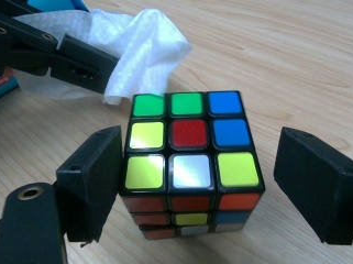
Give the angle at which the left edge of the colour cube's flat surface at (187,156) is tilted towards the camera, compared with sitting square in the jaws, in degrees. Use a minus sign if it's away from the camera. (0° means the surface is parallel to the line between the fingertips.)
-3

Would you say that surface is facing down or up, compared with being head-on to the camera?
Up.

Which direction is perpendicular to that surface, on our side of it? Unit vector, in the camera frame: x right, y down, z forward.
(-0.04, -0.57, -0.82)

